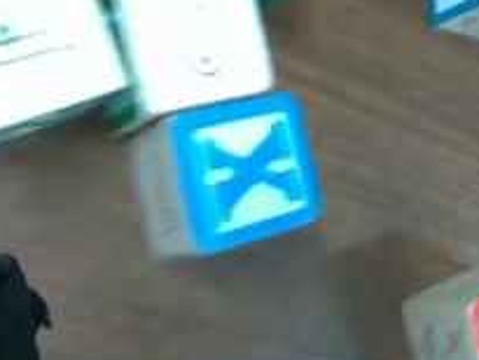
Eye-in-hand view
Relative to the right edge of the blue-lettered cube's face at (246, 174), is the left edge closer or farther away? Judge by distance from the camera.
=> Closer
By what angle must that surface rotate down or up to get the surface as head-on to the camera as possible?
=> Turn it 6 degrees down
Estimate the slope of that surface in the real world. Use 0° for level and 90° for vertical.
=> 1 degree
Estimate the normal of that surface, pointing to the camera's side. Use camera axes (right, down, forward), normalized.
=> (0.40, -0.10, -0.91)
